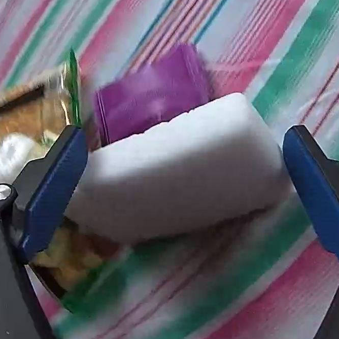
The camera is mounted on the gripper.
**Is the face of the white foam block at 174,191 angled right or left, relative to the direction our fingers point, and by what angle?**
1 degree right

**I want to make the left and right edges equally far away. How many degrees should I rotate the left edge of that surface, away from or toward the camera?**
0 degrees

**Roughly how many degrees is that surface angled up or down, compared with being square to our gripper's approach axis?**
12 degrees down

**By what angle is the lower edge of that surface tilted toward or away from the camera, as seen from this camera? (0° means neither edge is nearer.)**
54 degrees away

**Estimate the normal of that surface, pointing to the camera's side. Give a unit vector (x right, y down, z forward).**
(-0.02, 0.76, -0.65)

